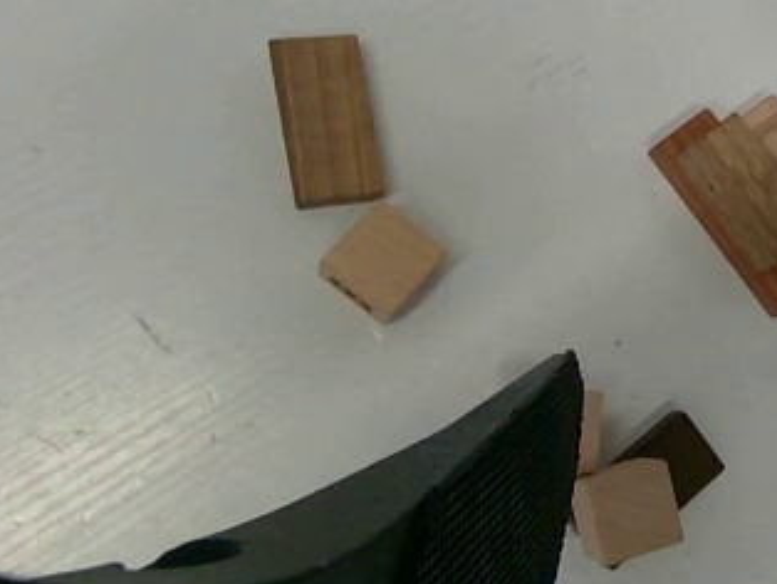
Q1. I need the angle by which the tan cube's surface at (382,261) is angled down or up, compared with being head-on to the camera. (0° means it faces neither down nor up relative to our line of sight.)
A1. up by 6°

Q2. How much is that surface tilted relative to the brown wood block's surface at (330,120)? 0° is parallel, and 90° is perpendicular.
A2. 7°

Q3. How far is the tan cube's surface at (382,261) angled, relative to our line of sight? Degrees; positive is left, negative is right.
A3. 1

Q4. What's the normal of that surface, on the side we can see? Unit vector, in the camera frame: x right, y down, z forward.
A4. (-0.01, -0.08, -1.00)

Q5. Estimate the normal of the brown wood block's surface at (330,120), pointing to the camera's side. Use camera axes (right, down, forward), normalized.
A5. (0.09, -0.12, -0.99)

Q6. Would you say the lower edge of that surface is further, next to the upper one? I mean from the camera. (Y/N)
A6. N

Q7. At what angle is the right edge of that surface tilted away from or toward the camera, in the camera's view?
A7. away from the camera by 3°

